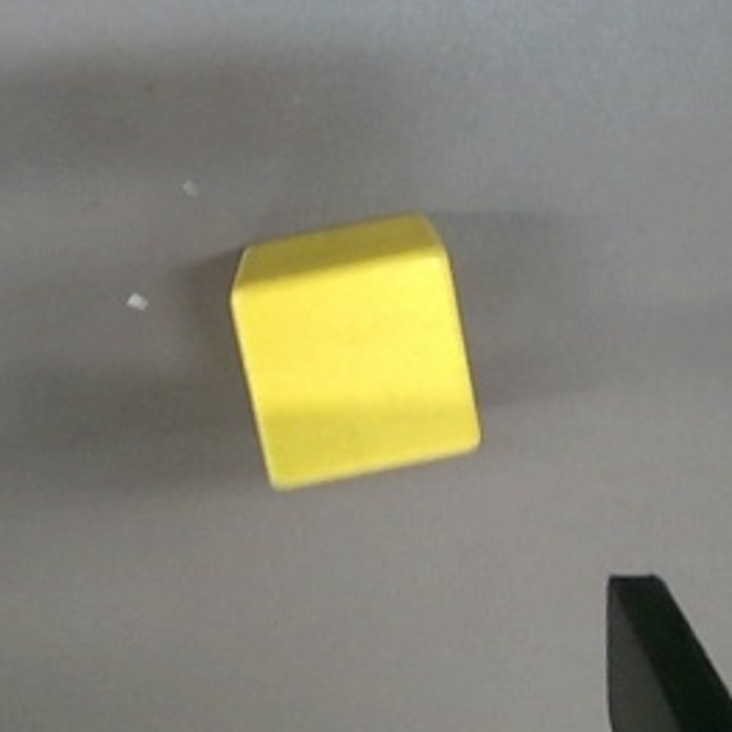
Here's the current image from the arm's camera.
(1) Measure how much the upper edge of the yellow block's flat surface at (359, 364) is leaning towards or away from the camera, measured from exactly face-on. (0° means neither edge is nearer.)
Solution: 18° towards.
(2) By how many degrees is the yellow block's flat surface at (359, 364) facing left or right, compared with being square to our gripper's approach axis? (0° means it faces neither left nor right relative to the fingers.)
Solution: 1° right.
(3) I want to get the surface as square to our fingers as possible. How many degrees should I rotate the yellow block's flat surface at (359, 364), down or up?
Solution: Turn it 3° up.
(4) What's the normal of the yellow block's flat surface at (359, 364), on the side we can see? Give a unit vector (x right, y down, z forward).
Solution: [0.03, 0.31, -0.95]
